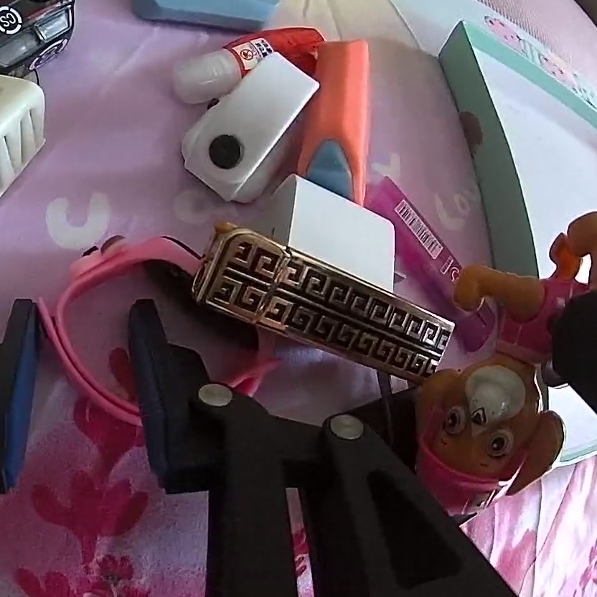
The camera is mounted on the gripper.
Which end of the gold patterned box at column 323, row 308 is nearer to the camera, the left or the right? left
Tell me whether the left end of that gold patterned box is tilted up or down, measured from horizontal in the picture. up
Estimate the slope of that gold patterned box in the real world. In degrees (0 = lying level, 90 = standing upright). 3 degrees
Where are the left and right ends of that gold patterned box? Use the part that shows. column 202, row 259 and column 442, row 356
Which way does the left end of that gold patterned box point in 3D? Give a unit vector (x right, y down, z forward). [-0.85, -0.35, -0.39]
